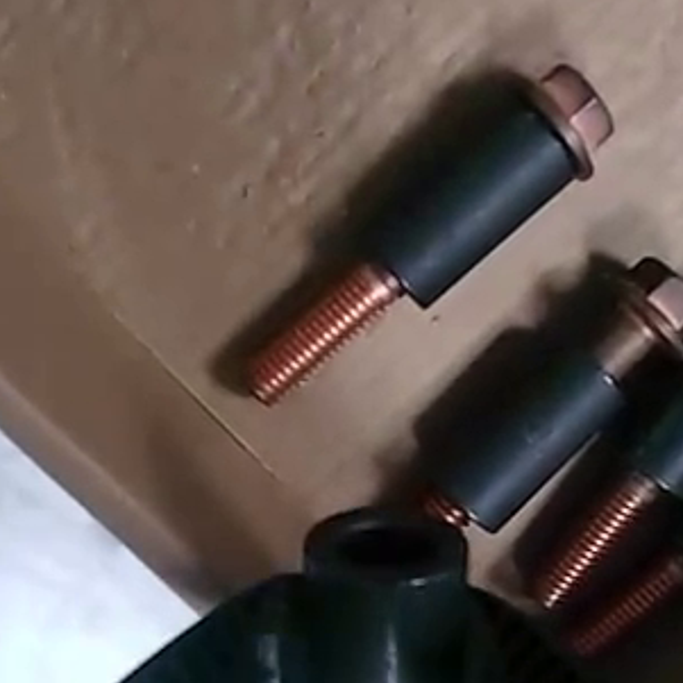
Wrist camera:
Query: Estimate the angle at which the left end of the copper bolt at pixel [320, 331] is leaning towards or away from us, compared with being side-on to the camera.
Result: 9 degrees away from us.
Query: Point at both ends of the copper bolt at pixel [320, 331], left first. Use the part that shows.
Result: [252, 393] and [387, 270]
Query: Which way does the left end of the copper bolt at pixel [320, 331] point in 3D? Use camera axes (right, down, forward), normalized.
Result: [-0.74, 0.66, 0.15]
